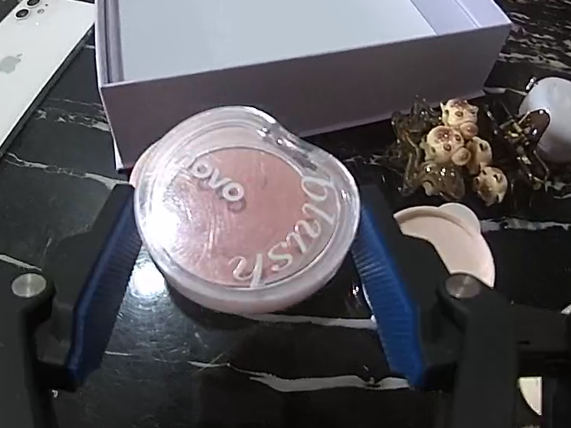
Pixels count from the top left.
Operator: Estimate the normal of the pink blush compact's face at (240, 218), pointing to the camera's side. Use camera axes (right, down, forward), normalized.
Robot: x=0.09, y=-0.42, z=-0.90
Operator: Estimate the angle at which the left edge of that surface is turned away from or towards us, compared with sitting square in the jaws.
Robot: 1 deg towards us.
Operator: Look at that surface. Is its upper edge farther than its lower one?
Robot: Yes.
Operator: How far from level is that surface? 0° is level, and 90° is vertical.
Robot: 2 deg.
